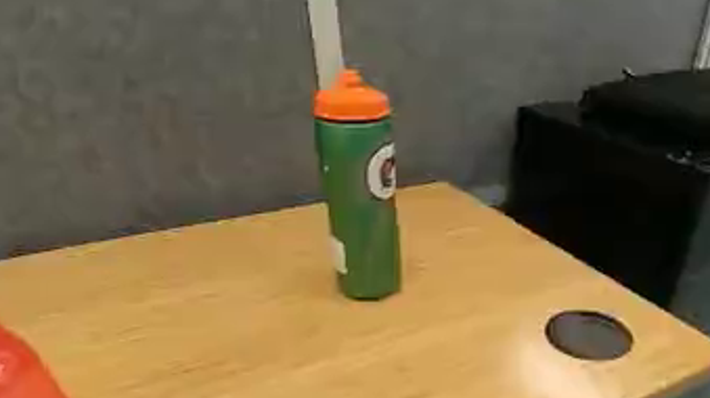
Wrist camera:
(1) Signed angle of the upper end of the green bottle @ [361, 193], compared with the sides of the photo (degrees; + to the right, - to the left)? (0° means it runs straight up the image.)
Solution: -5
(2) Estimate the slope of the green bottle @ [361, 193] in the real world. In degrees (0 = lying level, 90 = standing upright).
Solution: 89 degrees.
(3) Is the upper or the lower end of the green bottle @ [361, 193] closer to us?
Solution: Upper.
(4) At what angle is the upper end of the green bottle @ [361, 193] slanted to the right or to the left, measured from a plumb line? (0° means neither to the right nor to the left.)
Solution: 0 degrees.
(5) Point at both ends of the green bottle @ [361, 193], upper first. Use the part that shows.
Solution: [350, 70] and [371, 299]
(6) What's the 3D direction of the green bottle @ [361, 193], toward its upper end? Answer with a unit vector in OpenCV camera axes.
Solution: (-0.07, -0.95, -0.31)
